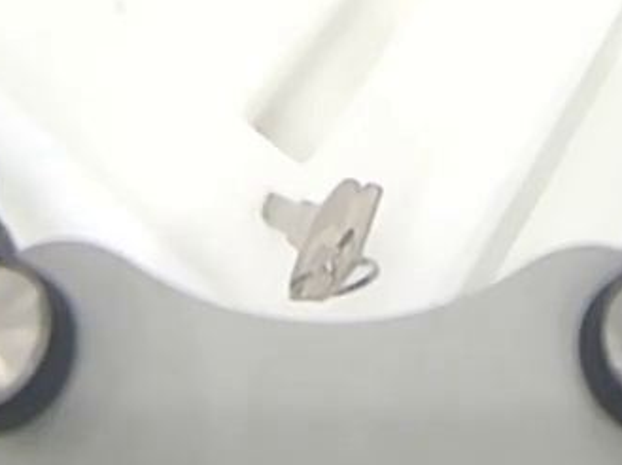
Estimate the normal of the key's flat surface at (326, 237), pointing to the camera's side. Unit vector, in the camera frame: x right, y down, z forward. (-0.34, -0.36, -0.87)
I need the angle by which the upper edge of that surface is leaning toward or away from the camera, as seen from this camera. Away by 22 degrees
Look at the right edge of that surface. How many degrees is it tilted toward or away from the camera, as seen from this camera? Toward by 20 degrees
